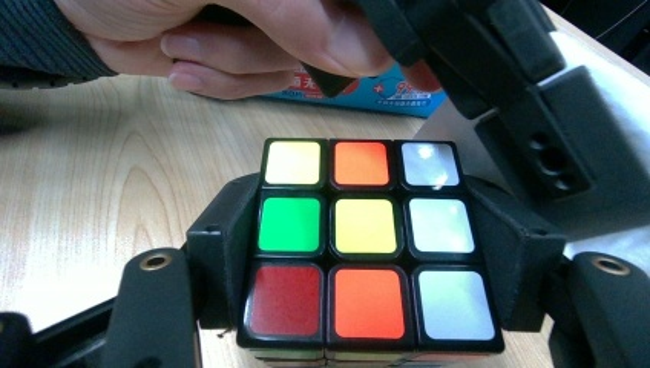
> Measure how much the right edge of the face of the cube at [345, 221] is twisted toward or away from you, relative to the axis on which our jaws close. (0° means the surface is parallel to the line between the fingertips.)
0 degrees
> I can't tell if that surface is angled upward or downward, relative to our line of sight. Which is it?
Up
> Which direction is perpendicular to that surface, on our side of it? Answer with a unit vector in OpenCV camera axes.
(0.01, -0.54, -0.84)
